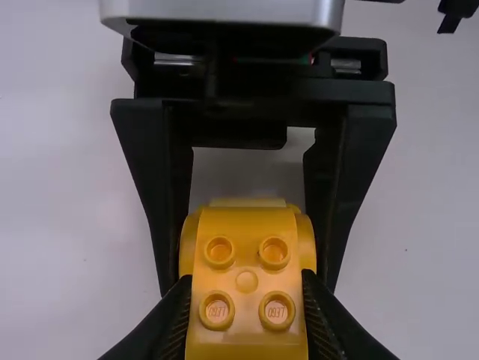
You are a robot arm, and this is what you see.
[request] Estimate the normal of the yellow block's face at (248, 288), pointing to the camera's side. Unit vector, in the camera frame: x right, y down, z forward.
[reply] [-0.01, -0.55, -0.84]
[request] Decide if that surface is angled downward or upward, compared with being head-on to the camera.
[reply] Up.
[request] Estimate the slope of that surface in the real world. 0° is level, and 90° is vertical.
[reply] 1 degree.
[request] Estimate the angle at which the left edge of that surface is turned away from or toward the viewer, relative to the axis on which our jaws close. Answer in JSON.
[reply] {"direction": "toward", "degrees": 1}
